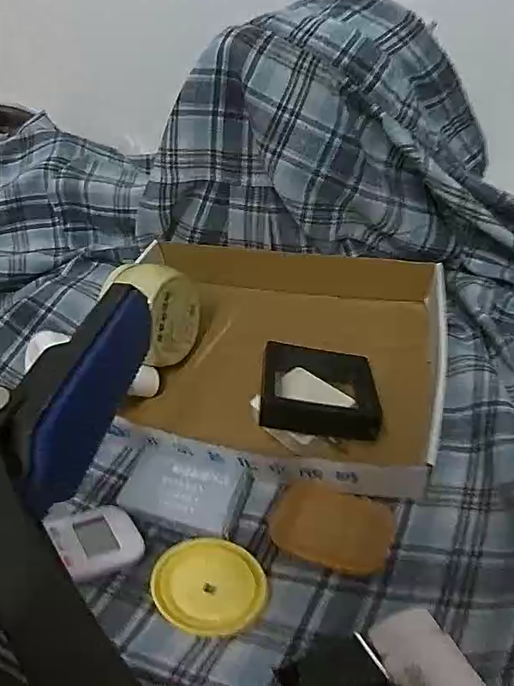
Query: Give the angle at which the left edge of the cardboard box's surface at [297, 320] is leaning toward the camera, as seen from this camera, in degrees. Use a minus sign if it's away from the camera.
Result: -7
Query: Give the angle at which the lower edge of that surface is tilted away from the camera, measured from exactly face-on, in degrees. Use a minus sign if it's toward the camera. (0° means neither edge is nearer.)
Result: -47
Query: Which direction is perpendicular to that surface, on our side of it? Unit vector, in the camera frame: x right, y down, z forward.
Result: x=-0.13, y=-0.70, z=-0.70
